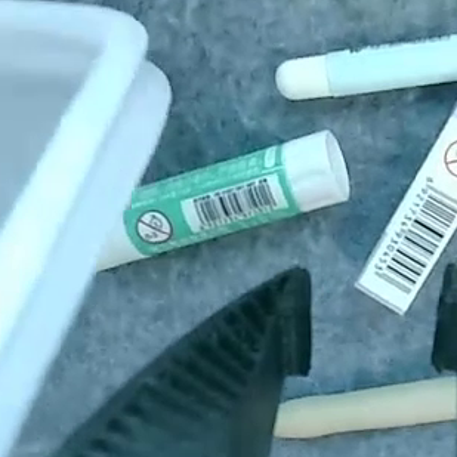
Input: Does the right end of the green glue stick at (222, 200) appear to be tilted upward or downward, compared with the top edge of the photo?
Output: Up
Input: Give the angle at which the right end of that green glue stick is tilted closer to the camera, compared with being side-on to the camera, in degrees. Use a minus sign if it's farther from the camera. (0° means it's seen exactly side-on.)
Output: 23
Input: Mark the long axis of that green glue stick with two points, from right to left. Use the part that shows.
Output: (344, 159) and (89, 245)
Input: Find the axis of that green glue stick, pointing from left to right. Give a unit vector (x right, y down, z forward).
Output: (0.88, -0.29, -0.39)
